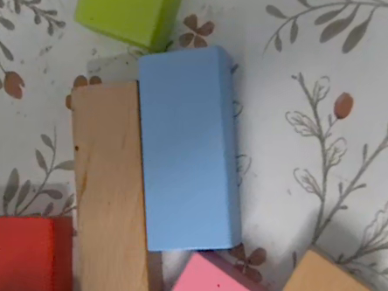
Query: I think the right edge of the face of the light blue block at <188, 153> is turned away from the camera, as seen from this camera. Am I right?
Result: no
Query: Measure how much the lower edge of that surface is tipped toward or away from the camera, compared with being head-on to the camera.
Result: 3 degrees toward
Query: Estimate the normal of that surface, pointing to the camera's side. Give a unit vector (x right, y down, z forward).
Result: (-0.30, -0.07, -0.95)
